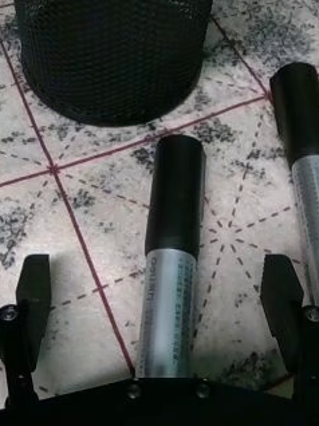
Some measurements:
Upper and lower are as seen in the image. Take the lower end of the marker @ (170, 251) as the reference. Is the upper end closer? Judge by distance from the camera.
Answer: no
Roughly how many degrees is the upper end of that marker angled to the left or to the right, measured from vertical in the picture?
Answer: 5° right
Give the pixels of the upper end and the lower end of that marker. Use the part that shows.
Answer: (179, 135) and (160, 379)
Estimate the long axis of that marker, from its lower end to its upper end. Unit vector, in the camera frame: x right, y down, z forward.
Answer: [0.09, -0.92, 0.38]
